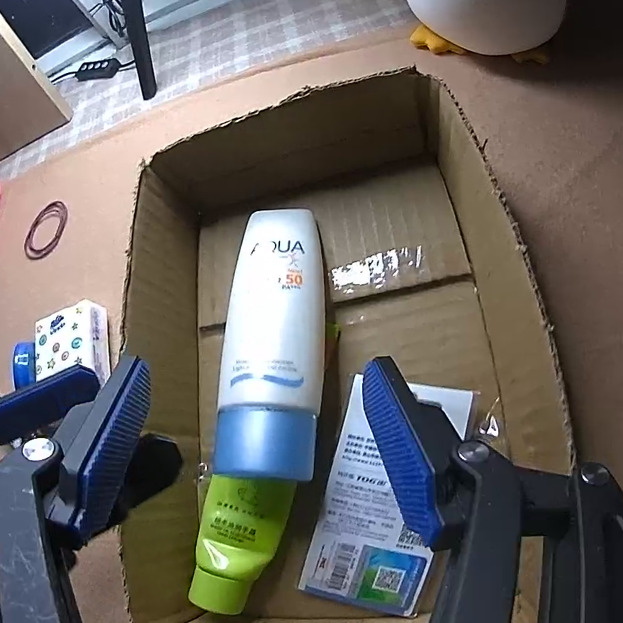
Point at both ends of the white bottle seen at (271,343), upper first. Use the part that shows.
(283,207) and (257,478)
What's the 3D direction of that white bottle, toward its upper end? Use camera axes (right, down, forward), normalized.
[0.04, -0.89, 0.46]
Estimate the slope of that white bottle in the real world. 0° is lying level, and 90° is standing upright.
9 degrees
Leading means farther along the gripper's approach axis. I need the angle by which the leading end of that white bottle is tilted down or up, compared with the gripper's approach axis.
up by 40 degrees
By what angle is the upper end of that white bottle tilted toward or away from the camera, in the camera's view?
away by 25 degrees
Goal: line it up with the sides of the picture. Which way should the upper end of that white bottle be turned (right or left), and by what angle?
turn it left by 5 degrees
